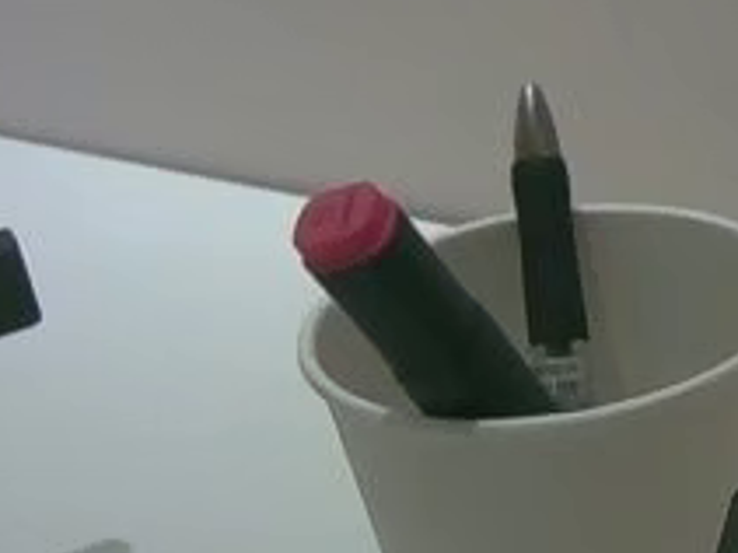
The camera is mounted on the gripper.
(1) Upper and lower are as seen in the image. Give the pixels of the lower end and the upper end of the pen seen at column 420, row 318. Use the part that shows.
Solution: column 522, row 434 and column 315, row 197
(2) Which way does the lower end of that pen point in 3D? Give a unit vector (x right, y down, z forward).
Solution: (0.52, 0.64, 0.56)
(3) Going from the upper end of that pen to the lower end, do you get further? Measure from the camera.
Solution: Yes
